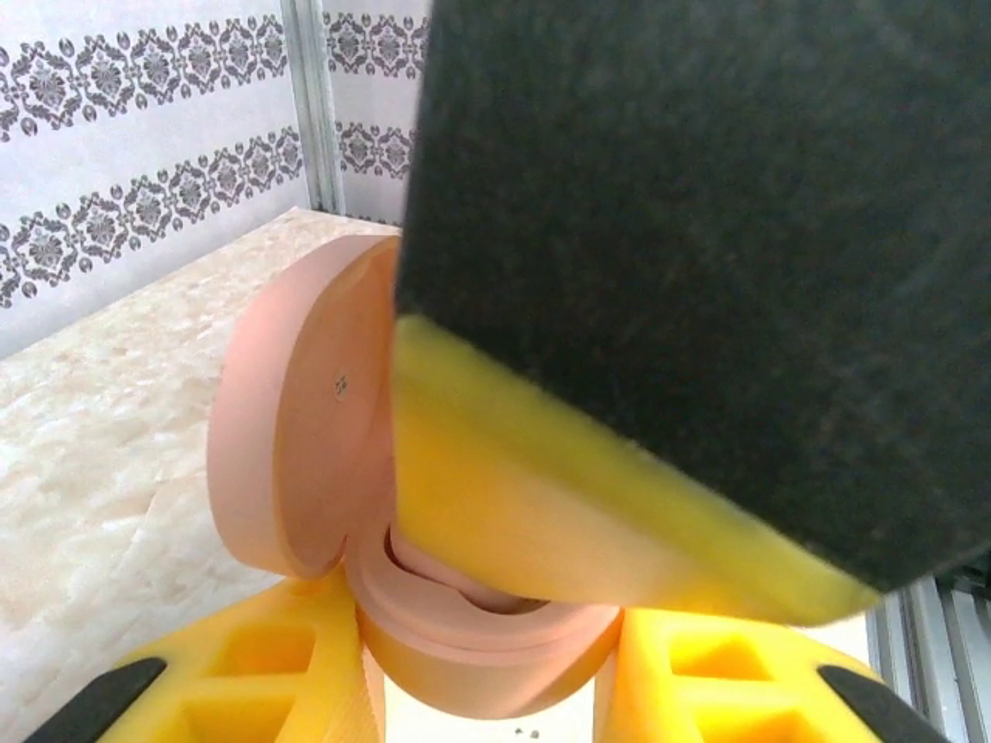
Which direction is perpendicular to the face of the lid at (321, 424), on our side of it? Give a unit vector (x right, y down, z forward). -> [0.99, 0.08, -0.10]
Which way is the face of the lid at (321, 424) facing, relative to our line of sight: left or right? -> Right
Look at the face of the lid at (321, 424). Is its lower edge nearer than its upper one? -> No
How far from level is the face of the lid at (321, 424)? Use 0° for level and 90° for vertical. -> 89°
